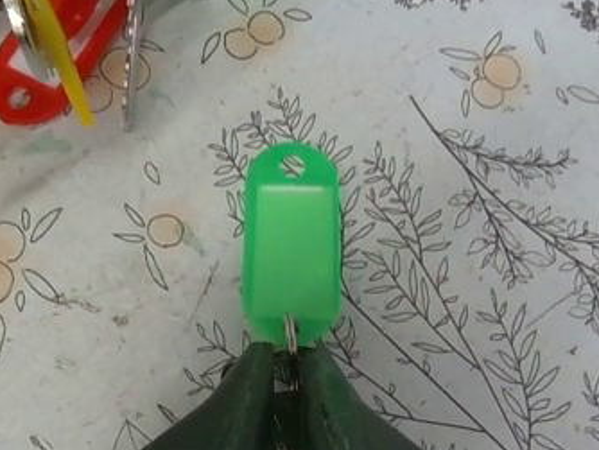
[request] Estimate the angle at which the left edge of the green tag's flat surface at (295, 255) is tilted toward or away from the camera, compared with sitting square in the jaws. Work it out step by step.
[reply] Normal (right, down, forward): x=0.14, y=-0.22, z=-0.96
Line between the fingertips: x=1.00, y=0.00, z=0.01
Result: toward by 8°
